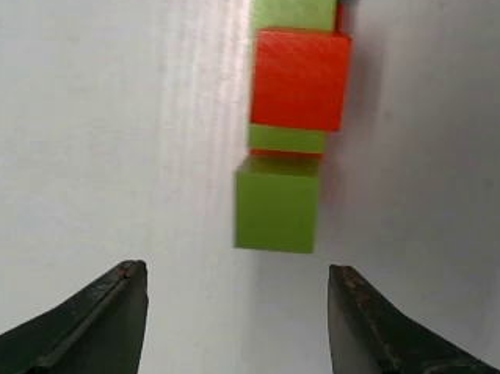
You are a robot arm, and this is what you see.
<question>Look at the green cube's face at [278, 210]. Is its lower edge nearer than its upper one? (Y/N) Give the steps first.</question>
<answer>Normal (right, down, forward): (-0.14, 0.30, -0.94)
Result: N</answer>
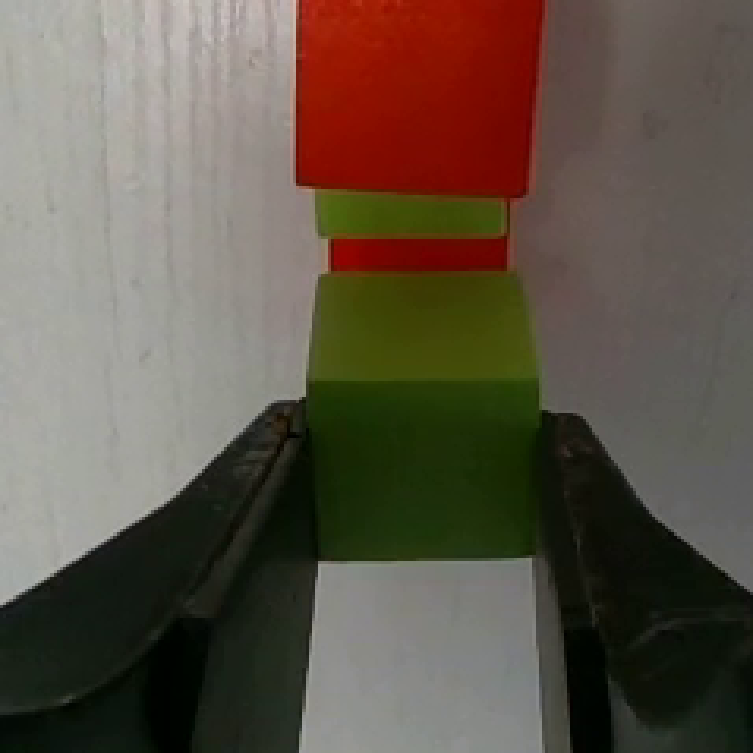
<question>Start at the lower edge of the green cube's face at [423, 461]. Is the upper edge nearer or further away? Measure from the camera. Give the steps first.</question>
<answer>Normal (right, down, forward): (-0.05, 0.49, -0.87)
Result: Nearer.</answer>
